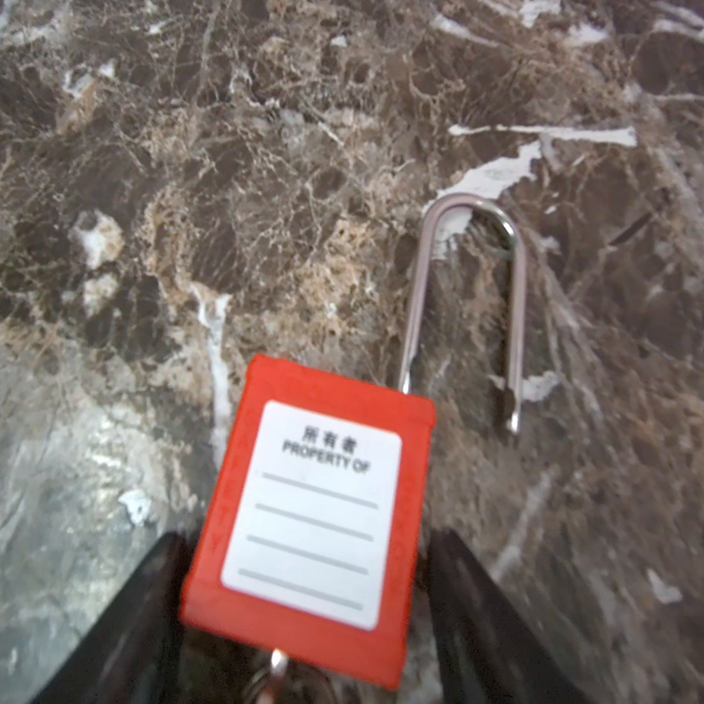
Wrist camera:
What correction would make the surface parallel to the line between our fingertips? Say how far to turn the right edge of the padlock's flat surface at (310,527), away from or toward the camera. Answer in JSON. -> {"turn": "none", "degrees": 0}
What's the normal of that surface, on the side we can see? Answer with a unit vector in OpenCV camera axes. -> (0.10, -0.30, -0.95)
